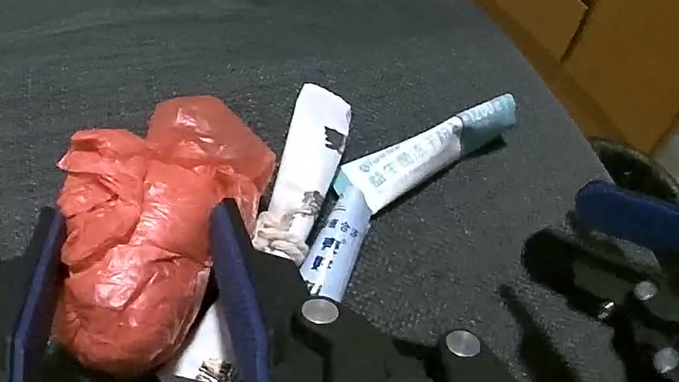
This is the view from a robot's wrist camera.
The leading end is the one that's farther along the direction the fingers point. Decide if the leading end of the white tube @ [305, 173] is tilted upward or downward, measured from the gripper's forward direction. up
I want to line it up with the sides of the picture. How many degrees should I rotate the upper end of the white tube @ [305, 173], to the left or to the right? turn it 19° left
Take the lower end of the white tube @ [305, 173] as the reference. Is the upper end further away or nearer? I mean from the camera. further away
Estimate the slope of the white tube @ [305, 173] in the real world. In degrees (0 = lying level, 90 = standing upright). 0°
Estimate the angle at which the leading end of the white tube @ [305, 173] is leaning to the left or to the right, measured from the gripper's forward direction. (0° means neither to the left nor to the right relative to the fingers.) 32° right
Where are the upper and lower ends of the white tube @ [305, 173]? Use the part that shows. [332, 90] and [275, 255]
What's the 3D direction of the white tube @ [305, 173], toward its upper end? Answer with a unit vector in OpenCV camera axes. x=0.21, y=-0.76, z=0.62
